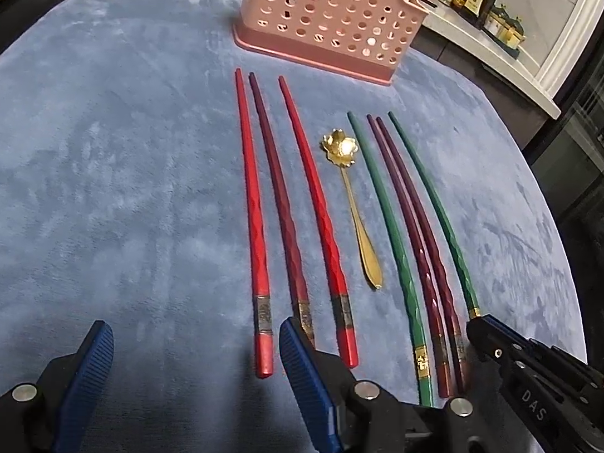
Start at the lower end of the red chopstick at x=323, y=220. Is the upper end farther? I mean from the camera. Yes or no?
yes
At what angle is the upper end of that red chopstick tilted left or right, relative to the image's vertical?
14 deg left
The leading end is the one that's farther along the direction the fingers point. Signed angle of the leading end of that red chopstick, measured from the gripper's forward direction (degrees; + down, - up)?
-43
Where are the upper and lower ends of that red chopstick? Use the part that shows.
x=279, y=76 and x=350, y=368
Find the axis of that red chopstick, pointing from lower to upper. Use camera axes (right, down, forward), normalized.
[-0.17, -0.84, 0.51]
